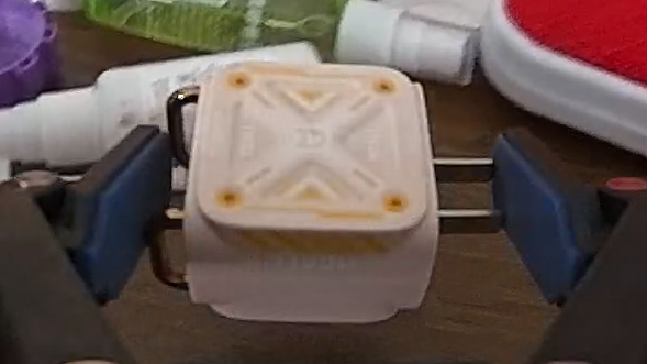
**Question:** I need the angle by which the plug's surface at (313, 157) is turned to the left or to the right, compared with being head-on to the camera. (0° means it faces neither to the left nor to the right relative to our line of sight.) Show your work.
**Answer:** Normal (right, down, forward): (0.05, -0.61, -0.79)
Result: To the right by 3°

